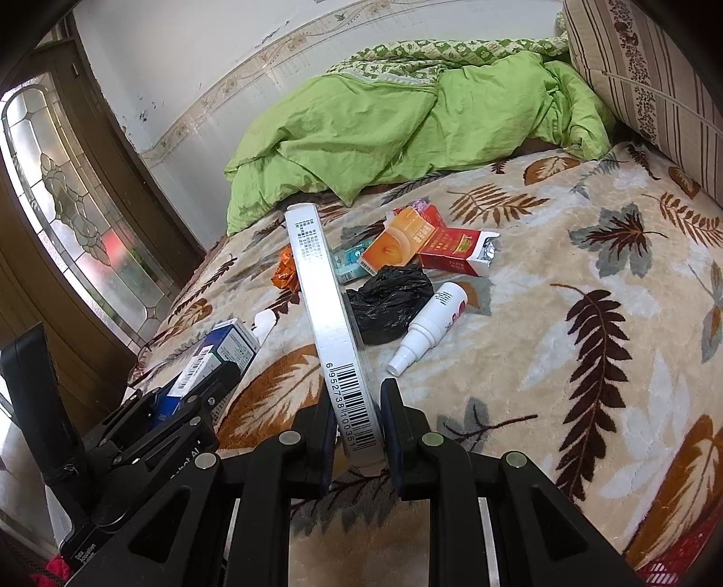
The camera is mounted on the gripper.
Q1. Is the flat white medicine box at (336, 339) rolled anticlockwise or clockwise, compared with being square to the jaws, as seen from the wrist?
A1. Anticlockwise

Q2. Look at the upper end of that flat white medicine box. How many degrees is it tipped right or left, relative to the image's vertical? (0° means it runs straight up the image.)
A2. 16° left

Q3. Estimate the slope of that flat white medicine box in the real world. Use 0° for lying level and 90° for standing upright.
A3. 43°

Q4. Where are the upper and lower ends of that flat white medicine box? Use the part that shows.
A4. (300, 203) and (376, 473)

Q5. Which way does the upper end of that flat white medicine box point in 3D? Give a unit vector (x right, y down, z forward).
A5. [-0.28, -0.94, 0.20]

